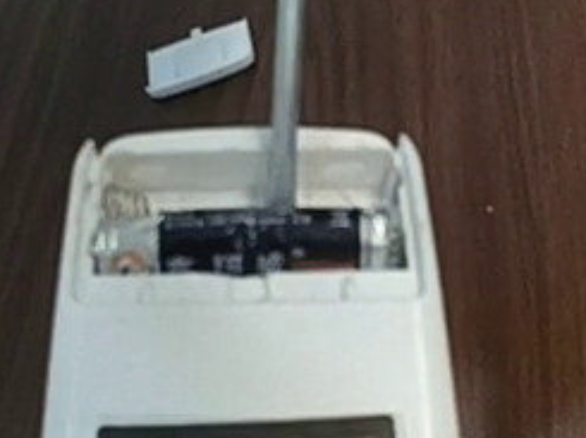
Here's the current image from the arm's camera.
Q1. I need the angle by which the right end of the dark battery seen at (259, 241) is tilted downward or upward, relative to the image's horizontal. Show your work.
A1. Ends: right (361, 236); left (158, 245)
Result: upward by 3 deg

